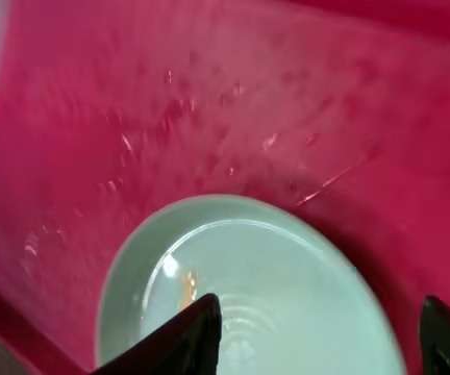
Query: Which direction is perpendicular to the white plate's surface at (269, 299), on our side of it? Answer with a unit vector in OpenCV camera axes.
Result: [-0.60, 0.02, -0.80]
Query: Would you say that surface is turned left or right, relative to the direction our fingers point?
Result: left
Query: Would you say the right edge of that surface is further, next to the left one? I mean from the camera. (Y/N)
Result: N
